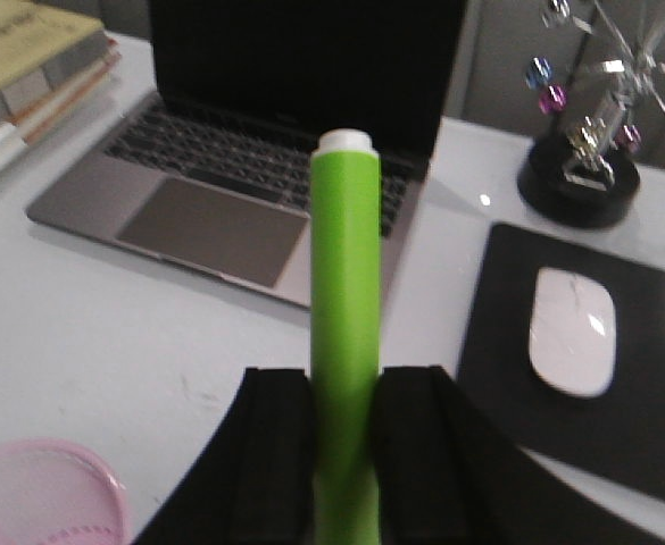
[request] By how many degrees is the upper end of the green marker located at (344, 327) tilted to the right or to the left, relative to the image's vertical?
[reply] 0°
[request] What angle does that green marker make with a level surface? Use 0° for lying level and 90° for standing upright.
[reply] 39°
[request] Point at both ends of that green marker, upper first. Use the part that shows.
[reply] (345, 130) and (342, 544)
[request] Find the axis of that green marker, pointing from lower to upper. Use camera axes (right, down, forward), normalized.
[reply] [0.01, -1.00, 0.02]
